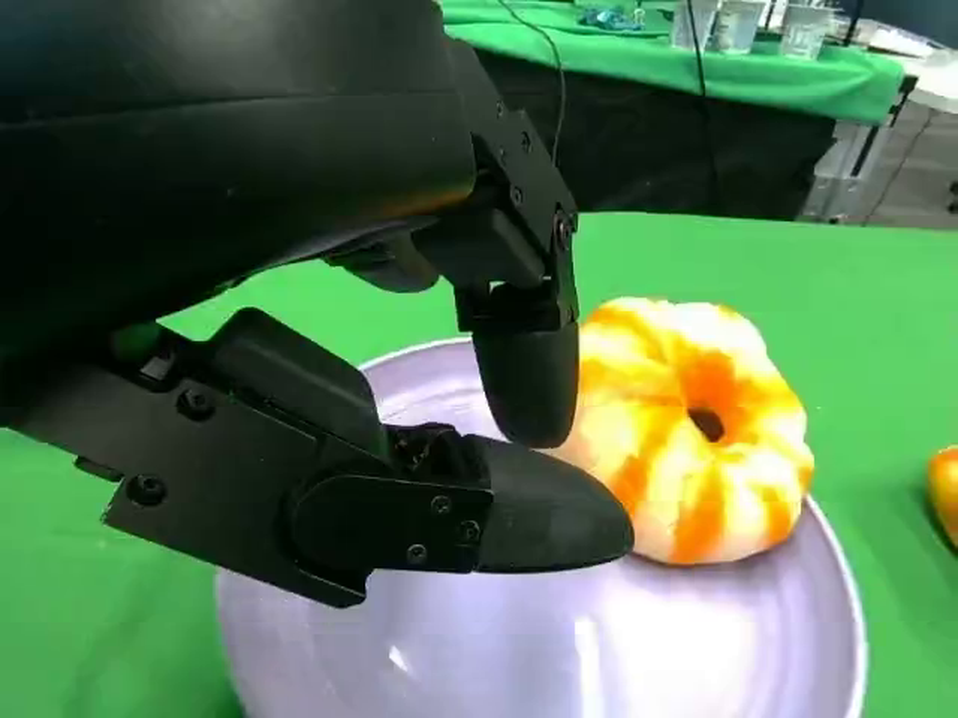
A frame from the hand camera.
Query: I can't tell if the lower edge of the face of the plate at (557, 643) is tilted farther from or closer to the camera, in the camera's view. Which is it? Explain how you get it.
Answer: Normal (right, down, forward): (0.06, -0.82, -0.57)
Result: Closer to the camera
